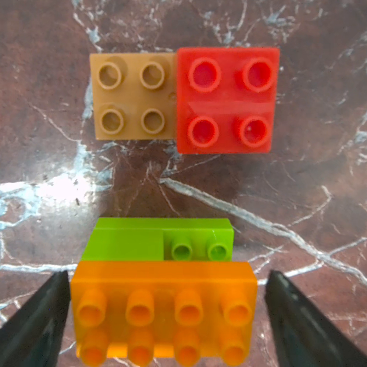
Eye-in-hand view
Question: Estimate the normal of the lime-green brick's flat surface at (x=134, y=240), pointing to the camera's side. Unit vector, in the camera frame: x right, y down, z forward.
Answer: [0.02, -0.88, -0.47]

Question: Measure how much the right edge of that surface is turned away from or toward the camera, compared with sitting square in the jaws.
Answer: 1° toward the camera

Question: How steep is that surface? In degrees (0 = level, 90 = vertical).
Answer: 85°

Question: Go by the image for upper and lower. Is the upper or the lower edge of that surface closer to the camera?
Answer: the lower edge

